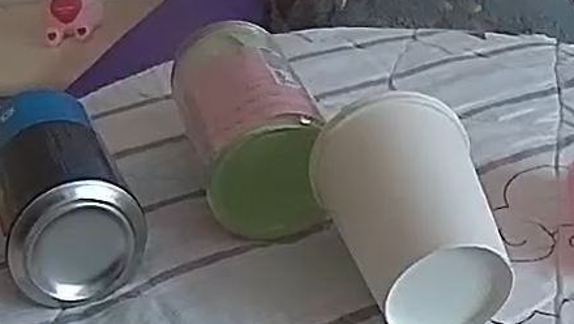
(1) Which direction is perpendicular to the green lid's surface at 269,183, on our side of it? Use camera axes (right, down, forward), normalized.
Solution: x=0.17, y=0.46, z=-0.87
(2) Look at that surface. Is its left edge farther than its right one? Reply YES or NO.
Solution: NO
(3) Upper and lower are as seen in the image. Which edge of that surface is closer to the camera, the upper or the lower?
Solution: The upper edge.
